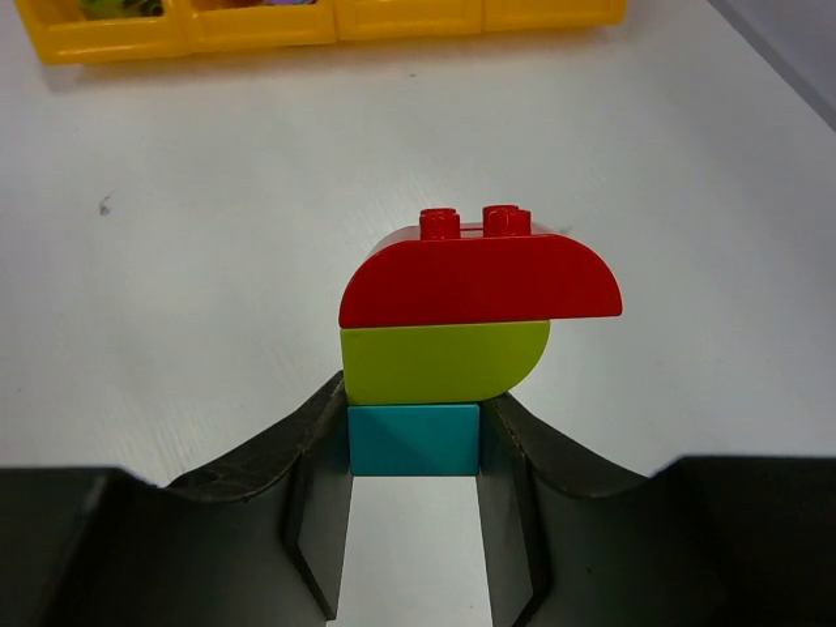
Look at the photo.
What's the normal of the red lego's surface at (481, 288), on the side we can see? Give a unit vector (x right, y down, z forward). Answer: x=-0.03, y=0.16, z=-0.99
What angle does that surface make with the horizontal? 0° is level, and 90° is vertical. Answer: 28°
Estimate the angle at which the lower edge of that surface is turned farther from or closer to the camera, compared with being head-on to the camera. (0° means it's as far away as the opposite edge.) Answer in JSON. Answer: {"direction": "farther", "degrees": 7}
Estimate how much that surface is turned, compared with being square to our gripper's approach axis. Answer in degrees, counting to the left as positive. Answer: 2
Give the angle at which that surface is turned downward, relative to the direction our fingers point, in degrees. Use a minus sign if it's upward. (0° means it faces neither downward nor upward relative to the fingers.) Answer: -40
